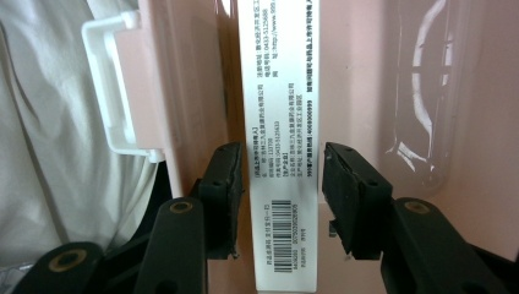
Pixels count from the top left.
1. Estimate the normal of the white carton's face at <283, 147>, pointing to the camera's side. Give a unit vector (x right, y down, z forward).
(-0.10, 0.27, -0.96)
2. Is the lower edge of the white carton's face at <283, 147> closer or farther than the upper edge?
Farther.
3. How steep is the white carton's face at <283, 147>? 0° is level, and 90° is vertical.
0 degrees.
